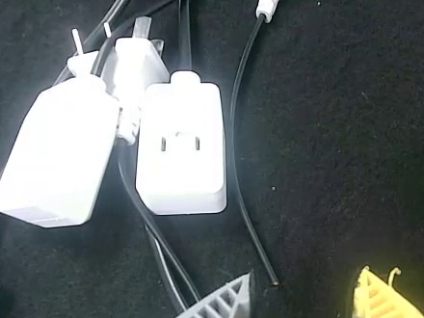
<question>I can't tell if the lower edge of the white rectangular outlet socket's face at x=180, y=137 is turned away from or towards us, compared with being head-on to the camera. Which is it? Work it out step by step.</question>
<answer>Normal (right, down, forward): x=-0.11, y=-0.52, z=-0.85
Result: Towards.</answer>
